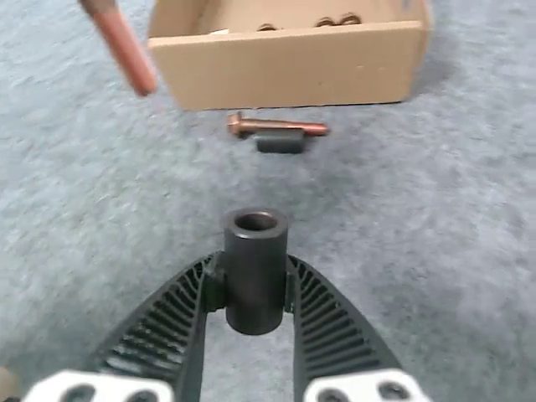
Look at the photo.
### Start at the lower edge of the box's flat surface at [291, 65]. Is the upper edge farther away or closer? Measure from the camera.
closer

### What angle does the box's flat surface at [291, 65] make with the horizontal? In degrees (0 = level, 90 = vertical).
90°

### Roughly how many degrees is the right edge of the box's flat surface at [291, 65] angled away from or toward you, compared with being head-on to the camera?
toward by 4°

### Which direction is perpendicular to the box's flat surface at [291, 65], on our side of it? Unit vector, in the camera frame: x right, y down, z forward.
x=-0.09, y=0.87, z=-0.48

